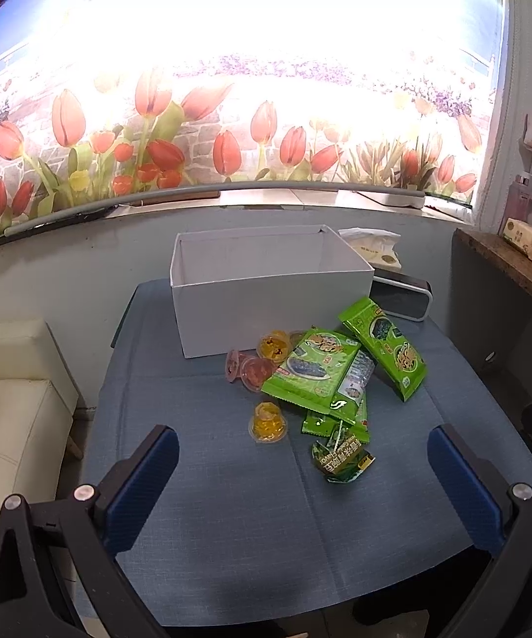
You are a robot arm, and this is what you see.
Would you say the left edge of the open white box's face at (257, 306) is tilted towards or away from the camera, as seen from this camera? Towards
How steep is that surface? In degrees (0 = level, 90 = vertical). 89°
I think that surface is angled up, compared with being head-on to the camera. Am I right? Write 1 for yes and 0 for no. 0
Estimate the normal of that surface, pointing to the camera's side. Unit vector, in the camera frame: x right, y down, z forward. (0.22, 0.57, -0.80)
